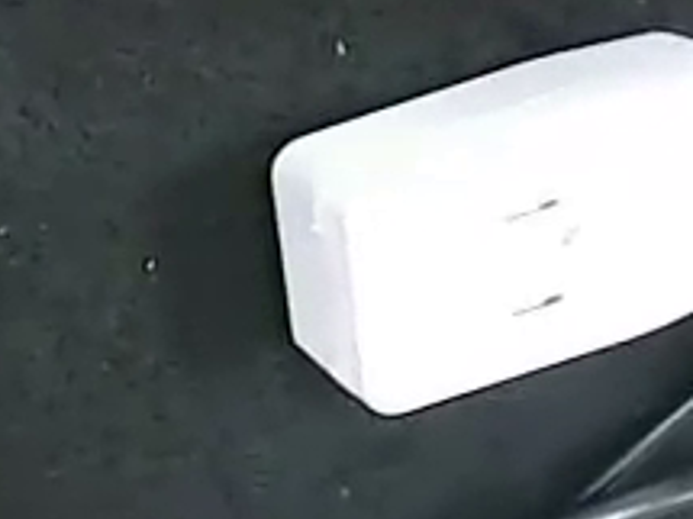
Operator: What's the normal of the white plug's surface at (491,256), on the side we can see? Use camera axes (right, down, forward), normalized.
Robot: x=0.46, y=0.39, z=-0.80
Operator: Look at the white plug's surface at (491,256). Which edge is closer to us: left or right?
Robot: Left.
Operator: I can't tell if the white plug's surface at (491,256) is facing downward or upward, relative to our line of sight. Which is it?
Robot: Down.
